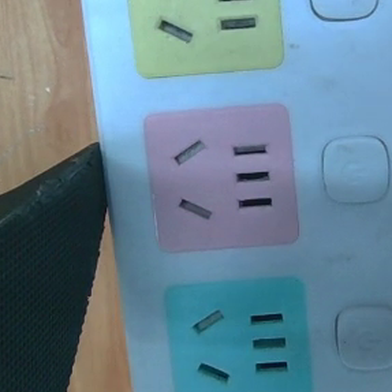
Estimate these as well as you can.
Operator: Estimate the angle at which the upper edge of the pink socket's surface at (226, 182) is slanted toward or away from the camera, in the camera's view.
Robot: 18° toward
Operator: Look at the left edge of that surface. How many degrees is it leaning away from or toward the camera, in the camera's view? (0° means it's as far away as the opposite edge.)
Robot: 7° away
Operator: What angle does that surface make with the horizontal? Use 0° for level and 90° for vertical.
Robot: 9°
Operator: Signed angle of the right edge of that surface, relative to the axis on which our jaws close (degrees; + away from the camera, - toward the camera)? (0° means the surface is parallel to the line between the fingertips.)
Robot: 0
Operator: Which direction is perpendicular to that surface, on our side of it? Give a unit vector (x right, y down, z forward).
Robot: [-0.16, 0.33, -0.93]
